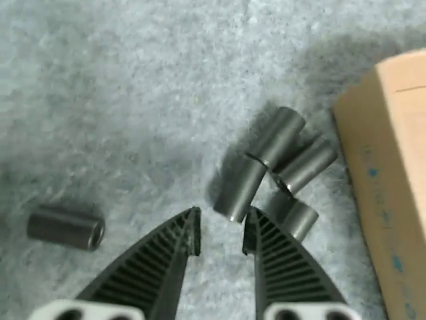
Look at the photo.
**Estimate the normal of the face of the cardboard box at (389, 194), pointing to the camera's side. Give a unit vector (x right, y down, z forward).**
(-0.98, 0.18, -0.05)

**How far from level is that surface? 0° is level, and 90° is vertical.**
90 degrees

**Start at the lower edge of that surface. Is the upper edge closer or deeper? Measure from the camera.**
closer

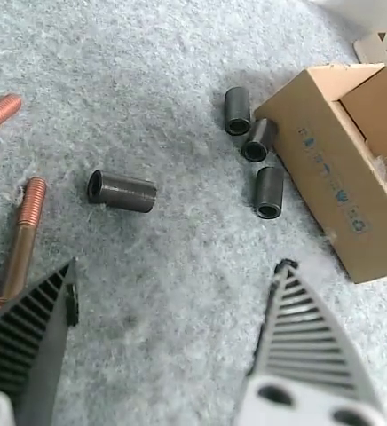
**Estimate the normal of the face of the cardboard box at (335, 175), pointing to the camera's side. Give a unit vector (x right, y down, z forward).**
(-0.66, 0.21, -0.72)

